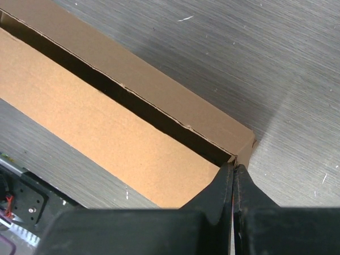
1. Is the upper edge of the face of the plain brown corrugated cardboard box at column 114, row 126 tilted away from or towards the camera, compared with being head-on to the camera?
Towards.
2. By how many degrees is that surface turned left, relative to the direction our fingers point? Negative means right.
15
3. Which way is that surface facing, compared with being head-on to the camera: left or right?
Left.
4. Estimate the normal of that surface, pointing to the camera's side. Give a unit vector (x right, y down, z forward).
[-0.44, 0.11, -0.89]
